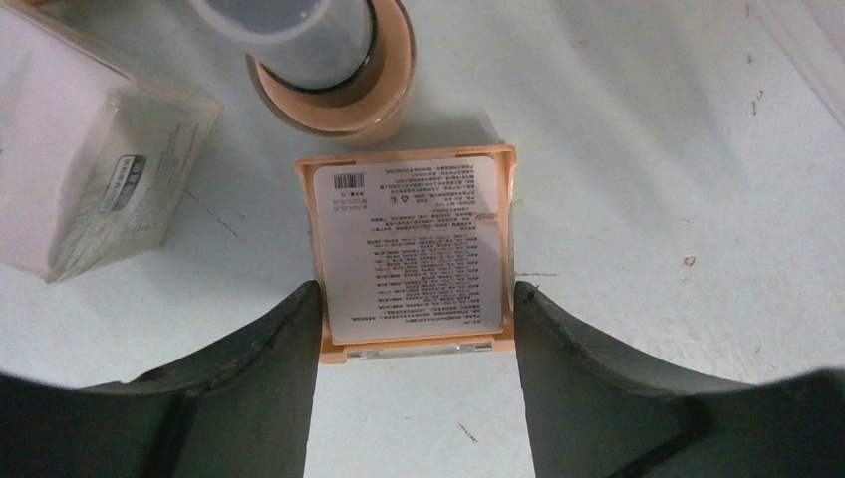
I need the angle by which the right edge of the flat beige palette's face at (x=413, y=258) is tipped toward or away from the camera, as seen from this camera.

Away by 2 deg.

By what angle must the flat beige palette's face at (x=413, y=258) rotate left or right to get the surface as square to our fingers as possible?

Turn it left by 4 deg.

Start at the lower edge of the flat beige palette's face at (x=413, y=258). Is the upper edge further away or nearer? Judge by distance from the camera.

Nearer.

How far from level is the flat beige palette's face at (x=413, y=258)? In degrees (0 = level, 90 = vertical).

2 deg.

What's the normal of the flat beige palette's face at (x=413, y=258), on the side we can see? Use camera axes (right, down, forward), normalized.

[0.05, 0.14, -0.99]

